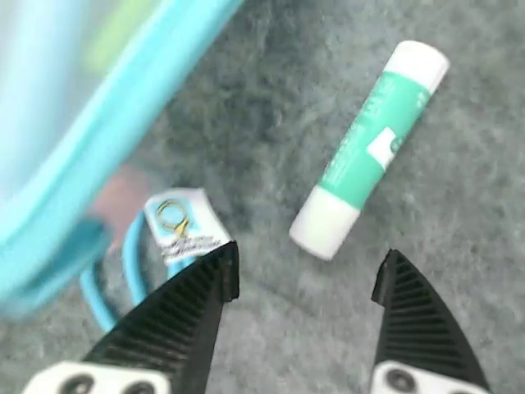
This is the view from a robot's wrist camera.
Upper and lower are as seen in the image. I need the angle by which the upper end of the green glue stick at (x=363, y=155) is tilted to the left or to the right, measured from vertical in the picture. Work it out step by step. Ends: upper (x=428, y=45); lower (x=306, y=250)
Result: to the right by 31 deg
